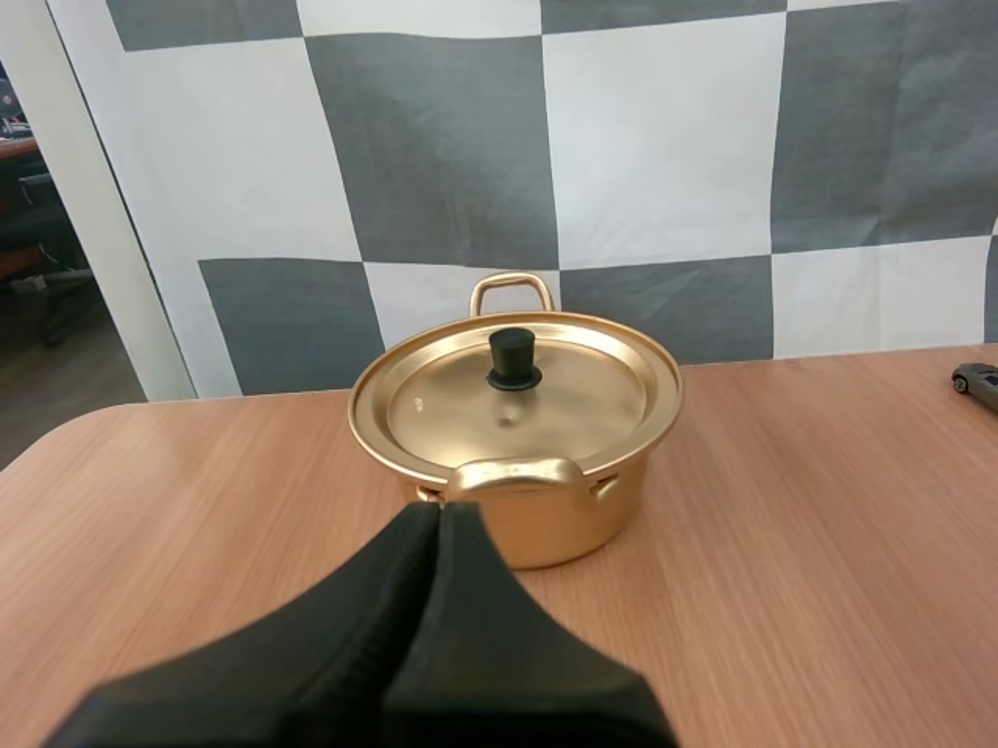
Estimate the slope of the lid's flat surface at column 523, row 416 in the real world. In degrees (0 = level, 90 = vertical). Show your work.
Normal (right, down, forward): x=-0.04, y=-0.88, z=-0.47
Up: x=-0.09, y=-0.87, z=-0.49
Result: 3°

